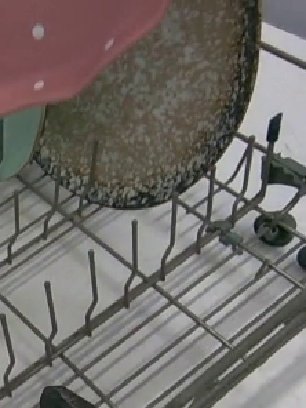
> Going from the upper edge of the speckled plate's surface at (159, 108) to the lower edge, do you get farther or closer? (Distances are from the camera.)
farther
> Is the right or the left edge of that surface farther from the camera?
the left edge
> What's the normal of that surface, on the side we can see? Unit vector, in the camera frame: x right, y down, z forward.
[-0.62, 0.34, -0.70]
